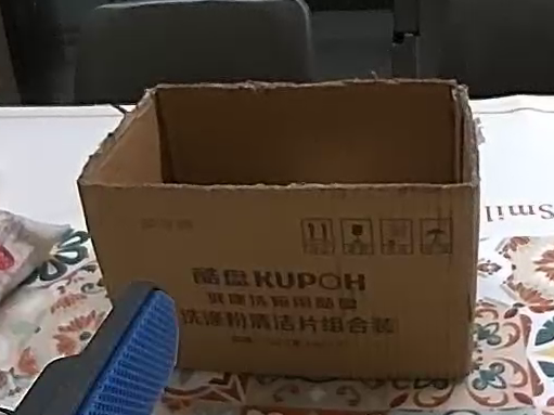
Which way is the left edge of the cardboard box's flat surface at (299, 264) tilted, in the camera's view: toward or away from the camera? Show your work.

Normal (right, down, forward): [-0.20, 0.55, -0.81]
Result: Away

